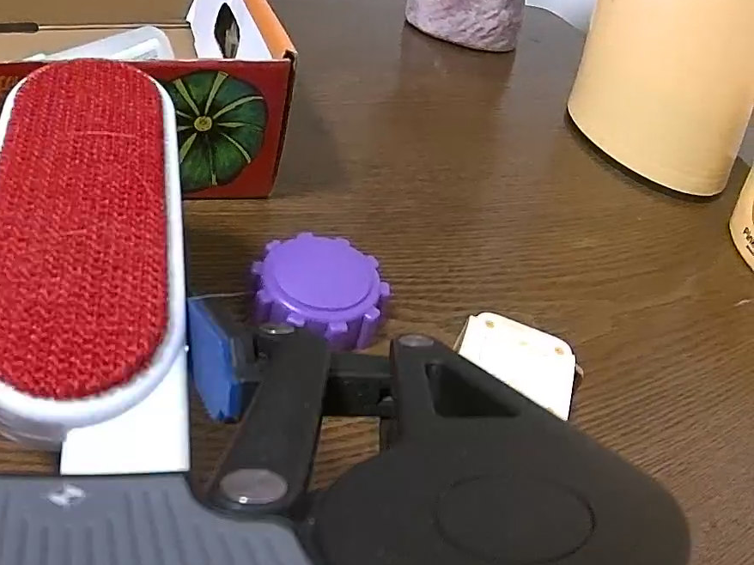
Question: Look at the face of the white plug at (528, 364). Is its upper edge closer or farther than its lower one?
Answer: Farther

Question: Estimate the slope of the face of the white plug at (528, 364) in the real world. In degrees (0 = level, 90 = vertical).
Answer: 1 degree

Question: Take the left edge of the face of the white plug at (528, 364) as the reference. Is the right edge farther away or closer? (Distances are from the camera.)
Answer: Farther away

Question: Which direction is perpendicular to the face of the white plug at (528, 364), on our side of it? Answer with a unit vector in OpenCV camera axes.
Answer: [0.25, -0.73, -0.64]

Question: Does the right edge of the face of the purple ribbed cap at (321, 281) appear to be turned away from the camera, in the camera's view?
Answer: Yes

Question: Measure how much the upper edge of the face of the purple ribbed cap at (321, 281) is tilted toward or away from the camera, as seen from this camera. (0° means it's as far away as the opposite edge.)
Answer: Away by 47 degrees

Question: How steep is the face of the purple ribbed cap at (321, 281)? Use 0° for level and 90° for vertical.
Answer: 1 degree

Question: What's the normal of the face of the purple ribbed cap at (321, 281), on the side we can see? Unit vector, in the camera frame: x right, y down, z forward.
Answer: [0.23, -0.72, -0.65]

